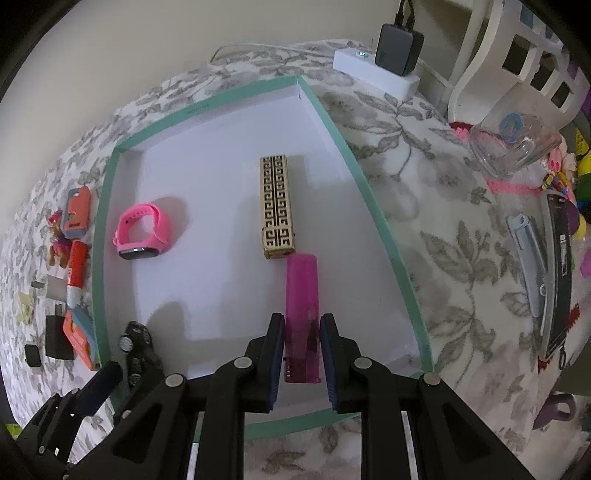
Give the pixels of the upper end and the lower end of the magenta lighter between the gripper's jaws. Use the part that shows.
(303,253) and (300,383)
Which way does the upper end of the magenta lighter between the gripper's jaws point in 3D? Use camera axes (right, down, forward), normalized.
(0.03, -0.89, 0.46)
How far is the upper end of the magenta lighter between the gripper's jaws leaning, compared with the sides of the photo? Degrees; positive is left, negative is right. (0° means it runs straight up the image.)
-1
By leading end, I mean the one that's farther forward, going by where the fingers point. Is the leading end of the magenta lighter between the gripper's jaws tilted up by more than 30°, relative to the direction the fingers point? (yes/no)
Yes.
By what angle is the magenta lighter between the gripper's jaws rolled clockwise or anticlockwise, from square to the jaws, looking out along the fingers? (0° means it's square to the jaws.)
Clockwise by 1°.
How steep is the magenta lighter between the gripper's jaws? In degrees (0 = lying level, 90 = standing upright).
6°.
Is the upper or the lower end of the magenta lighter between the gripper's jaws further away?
The upper end.
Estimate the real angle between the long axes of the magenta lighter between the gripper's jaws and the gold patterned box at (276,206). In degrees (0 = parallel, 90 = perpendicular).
8°.
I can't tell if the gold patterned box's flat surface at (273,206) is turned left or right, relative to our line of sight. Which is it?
Left.
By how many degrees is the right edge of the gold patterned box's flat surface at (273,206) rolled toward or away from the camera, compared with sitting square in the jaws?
Toward the camera by 4°.
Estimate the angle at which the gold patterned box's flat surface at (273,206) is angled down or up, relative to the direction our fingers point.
Up by 31°.
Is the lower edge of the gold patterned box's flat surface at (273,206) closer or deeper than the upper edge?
Closer.
